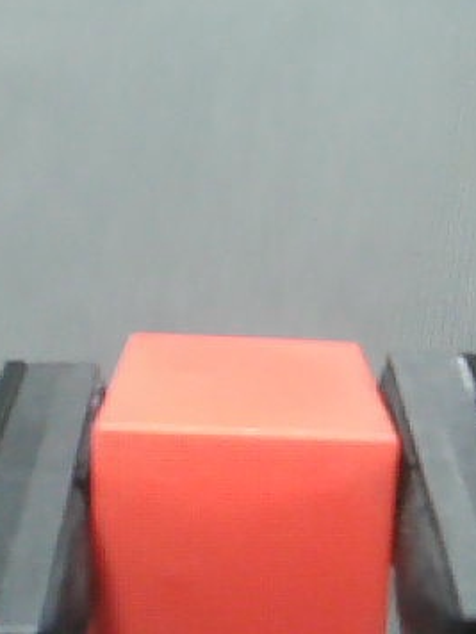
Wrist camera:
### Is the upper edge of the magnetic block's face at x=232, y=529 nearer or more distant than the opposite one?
Nearer.

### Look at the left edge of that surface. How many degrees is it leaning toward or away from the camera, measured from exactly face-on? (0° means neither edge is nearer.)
1° toward the camera.

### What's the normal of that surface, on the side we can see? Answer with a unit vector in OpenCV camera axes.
[0.02, 0.28, -0.96]

